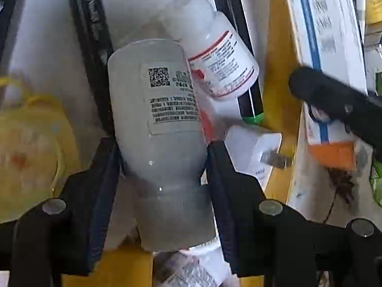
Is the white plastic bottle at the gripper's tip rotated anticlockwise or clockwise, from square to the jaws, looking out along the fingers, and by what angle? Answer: anticlockwise by 10°
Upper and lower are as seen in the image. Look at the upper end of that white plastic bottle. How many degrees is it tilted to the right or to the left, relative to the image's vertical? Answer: to the left by 9°
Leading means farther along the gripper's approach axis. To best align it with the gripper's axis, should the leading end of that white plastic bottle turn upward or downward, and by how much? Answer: turn it downward by 61°
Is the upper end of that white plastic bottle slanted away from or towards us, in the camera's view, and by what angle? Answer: towards us by 2°
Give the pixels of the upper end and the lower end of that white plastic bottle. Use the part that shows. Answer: (144, 40) and (177, 250)
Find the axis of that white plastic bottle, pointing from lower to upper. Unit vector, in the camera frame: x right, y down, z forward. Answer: (-0.16, -0.99, -0.04)
